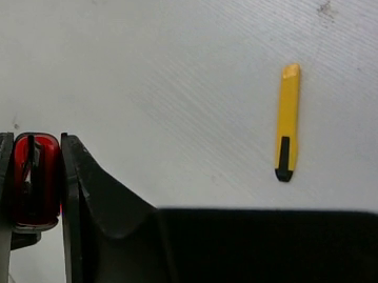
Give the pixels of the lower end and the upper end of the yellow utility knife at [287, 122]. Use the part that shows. [283, 181] and [291, 63]
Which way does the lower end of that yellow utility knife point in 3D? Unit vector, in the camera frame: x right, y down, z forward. x=-0.10, y=0.99, z=0.02
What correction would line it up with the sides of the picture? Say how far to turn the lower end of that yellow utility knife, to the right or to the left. Turn it 4 deg right.
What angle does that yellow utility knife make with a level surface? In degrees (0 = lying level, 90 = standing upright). 2 deg.
